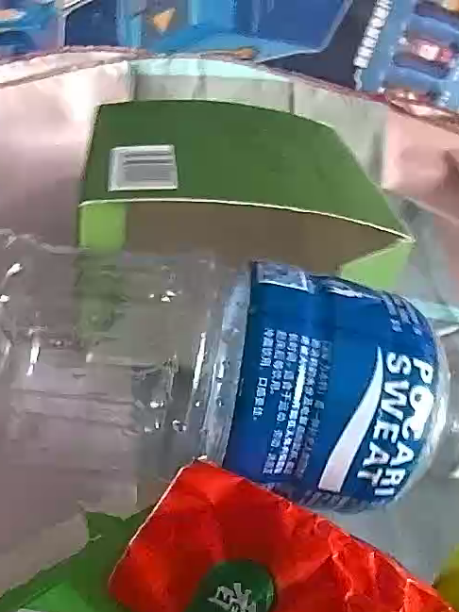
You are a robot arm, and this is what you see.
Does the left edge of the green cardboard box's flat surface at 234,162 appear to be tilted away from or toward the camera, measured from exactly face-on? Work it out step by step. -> Normal (right, down, forward): x=0.18, y=-0.76, z=-0.62
Result: Toward the camera.
